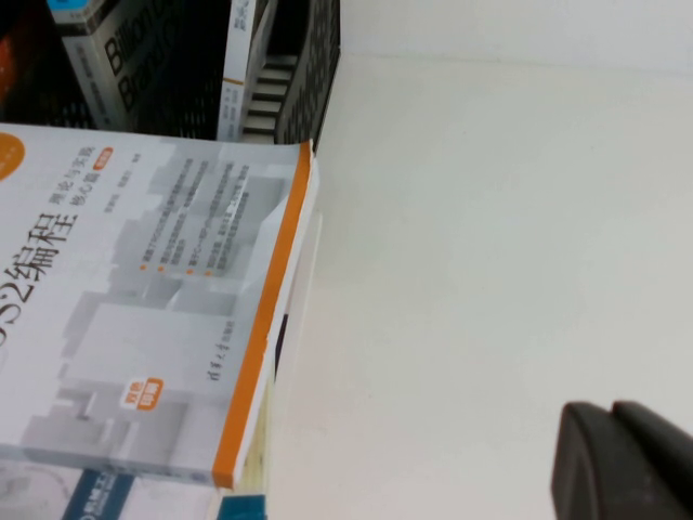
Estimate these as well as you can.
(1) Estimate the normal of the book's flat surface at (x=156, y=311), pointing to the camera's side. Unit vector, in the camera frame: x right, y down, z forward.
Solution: (-0.09, -0.66, -0.75)
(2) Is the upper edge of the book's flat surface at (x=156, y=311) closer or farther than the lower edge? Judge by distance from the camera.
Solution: farther
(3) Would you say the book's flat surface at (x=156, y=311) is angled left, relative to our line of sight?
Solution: yes
